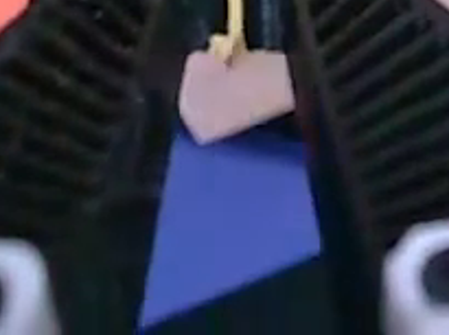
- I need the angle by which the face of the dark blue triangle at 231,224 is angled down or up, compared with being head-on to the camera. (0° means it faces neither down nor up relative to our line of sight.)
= 41° down
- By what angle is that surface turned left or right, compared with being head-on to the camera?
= 6° right
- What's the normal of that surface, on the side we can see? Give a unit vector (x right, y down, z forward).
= x=0.08, y=0.62, z=-0.78
